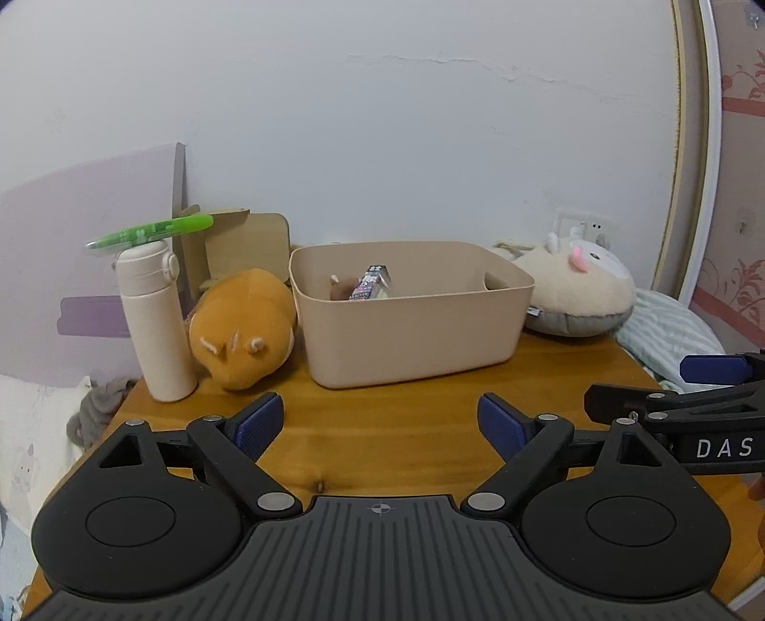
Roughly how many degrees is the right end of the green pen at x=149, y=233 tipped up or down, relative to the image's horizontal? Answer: 13° up
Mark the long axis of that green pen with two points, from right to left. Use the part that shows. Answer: x=213, y=220 and x=86, y=248
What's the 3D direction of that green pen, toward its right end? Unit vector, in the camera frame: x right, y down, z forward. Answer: [0.74, -0.25, 0.63]
